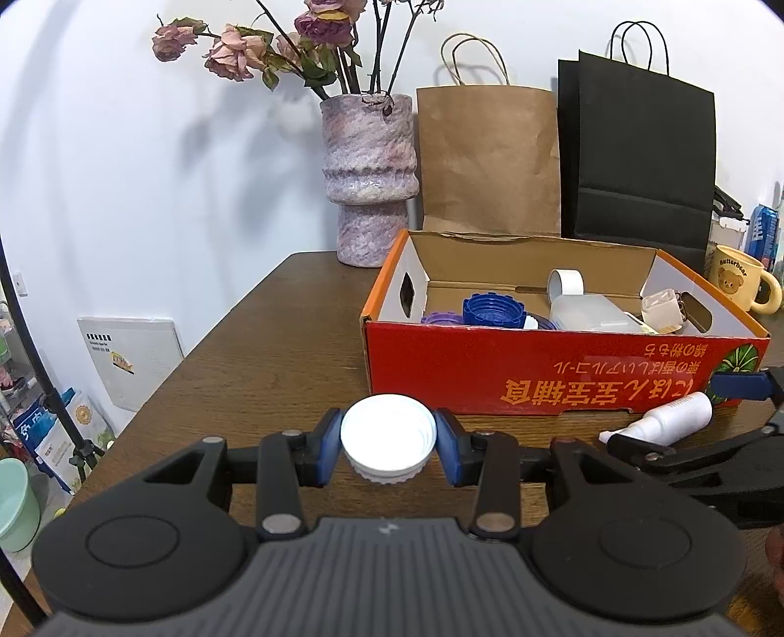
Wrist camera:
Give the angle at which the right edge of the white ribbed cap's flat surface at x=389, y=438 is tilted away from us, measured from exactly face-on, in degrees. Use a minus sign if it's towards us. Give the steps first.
Normal (right, down, forward): (-0.01, -0.73, -0.68)
Result: -1

